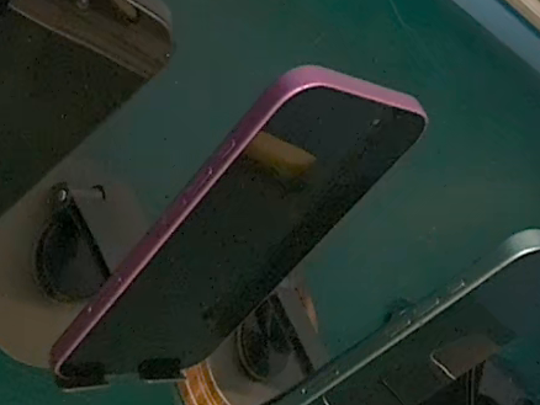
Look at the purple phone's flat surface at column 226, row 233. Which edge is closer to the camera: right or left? left
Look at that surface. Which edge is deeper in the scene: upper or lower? lower
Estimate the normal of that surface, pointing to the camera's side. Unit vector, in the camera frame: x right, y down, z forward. x=0.38, y=0.78, z=-0.49
